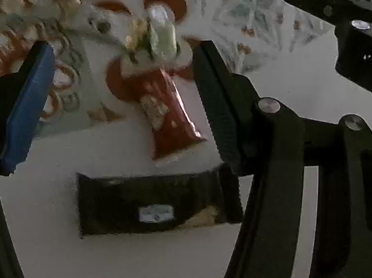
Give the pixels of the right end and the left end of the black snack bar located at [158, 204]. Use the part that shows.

[239, 190] and [75, 208]

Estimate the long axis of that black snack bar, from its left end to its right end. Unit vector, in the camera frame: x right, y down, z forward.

x=0.96, y=-0.11, z=0.24

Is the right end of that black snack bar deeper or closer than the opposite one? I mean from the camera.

Deeper.

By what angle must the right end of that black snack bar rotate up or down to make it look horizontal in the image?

Turn it down by 6°.

